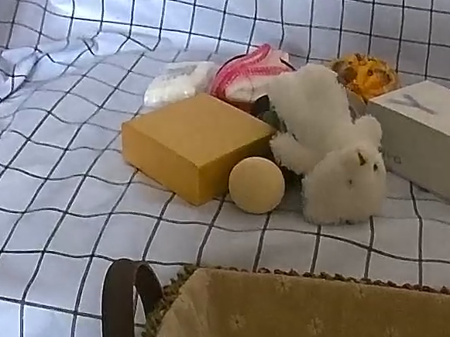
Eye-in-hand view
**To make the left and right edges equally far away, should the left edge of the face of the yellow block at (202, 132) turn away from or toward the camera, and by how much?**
Turn it 3° away from the camera

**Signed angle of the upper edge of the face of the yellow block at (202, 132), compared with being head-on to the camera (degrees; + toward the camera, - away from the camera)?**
-61

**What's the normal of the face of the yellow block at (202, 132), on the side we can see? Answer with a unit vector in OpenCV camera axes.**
x=0.05, y=-0.84, z=-0.54

